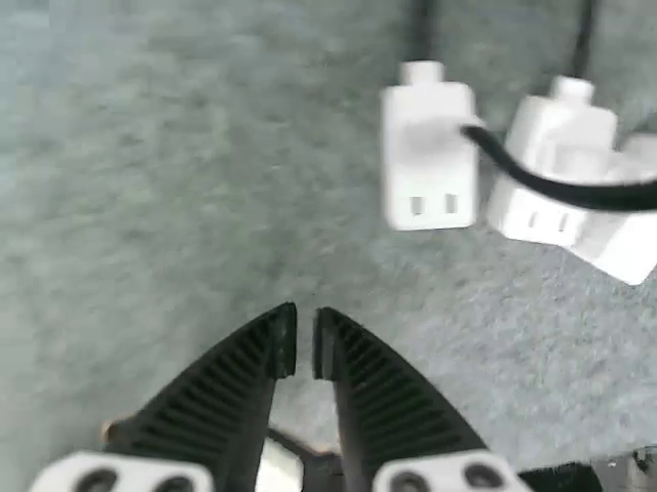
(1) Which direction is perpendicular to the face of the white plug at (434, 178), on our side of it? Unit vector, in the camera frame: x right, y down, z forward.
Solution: (-0.10, 0.37, -0.92)
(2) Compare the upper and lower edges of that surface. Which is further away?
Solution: Lower.
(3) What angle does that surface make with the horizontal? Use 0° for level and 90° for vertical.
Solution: 5°.
